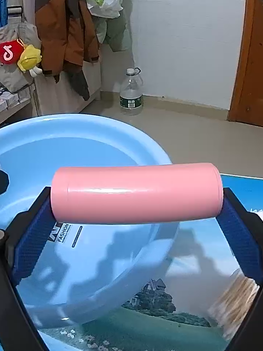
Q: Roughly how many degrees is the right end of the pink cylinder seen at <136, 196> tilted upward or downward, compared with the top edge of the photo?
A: Upward by 2°.
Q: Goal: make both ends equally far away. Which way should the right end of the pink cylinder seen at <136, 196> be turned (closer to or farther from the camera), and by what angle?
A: 0°.
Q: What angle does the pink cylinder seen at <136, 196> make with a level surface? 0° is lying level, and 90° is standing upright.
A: 3°.
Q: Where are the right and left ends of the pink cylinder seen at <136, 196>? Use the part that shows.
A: <222, 190> and <50, 195>
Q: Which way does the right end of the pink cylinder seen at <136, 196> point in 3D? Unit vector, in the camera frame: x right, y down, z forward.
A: x=1.00, y=-0.03, z=-0.02
